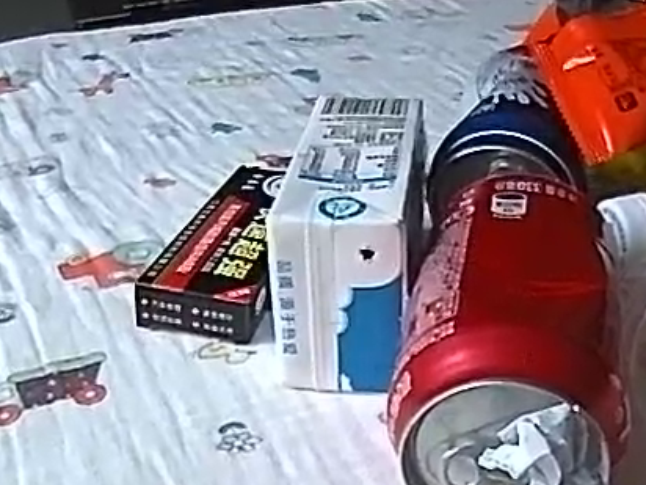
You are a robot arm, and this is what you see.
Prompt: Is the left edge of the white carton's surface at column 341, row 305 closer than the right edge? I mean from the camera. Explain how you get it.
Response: Normal (right, down, forward): x=-0.14, y=0.47, z=-0.87
Result: No

